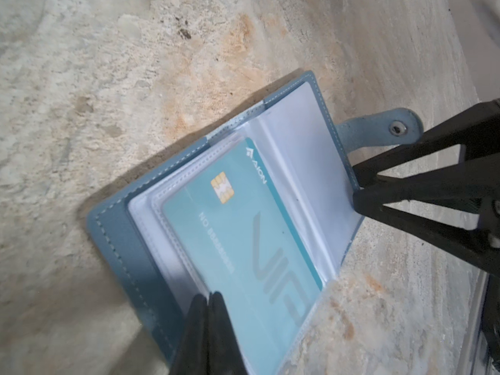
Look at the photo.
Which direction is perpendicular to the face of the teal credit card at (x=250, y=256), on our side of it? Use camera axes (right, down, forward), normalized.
[0.66, -0.07, -0.75]
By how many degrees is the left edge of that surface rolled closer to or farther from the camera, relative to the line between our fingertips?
closer by 31°
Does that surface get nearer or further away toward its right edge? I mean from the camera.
further away
